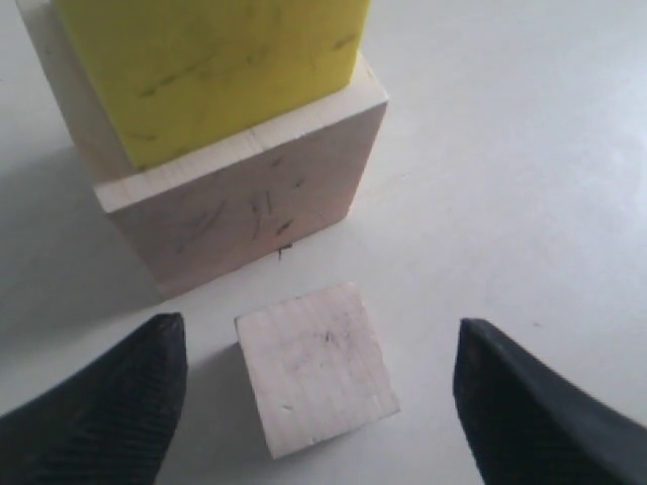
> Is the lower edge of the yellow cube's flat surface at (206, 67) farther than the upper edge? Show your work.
Normal (right, down, forward): x=0.49, y=0.83, z=-0.28
Result: Yes.
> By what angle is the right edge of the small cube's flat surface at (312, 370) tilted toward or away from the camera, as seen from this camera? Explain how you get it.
Normal (right, down, forward): x=0.08, y=-0.36, z=-0.93
Result: Away from the camera by 4°.
